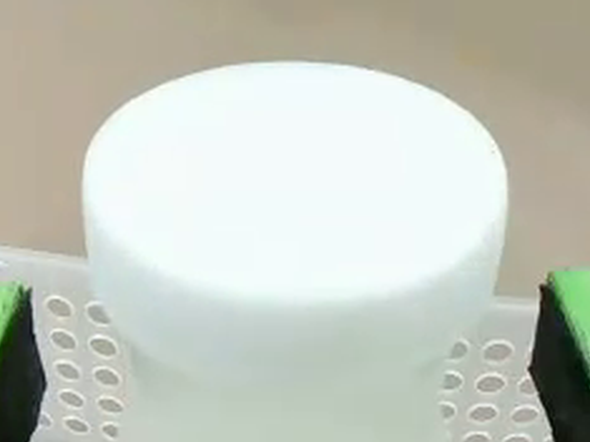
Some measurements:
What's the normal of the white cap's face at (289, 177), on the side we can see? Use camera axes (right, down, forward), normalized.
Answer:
x=0.03, y=-0.79, z=-0.62
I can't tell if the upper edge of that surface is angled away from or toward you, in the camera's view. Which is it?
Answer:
Away.
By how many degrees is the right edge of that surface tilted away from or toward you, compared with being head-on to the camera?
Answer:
Away by 2 degrees.
